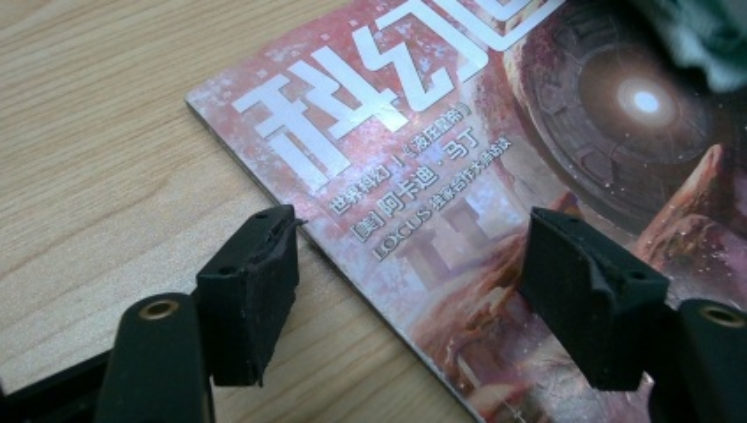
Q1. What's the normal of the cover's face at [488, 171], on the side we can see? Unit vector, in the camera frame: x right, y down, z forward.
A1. (0.08, -0.38, -0.92)

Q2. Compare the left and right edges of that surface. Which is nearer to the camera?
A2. Left

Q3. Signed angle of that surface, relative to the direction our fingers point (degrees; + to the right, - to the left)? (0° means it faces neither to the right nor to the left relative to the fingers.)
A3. 6

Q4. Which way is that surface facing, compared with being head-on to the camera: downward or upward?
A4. Up

